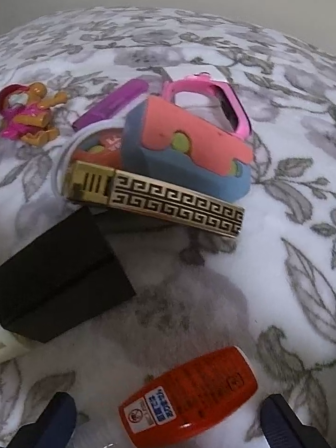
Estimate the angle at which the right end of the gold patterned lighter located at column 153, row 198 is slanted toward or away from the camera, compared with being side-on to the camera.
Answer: Away by 24 degrees
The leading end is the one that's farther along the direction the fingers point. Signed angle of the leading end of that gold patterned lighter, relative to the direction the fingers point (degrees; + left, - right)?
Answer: -64
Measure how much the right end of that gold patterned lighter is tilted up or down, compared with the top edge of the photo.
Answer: Down by 14 degrees
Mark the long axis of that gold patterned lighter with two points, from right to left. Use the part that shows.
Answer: column 241, row 224 and column 64, row 179
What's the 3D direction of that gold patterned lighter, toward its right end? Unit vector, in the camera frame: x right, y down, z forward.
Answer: x=0.88, y=0.21, z=0.43
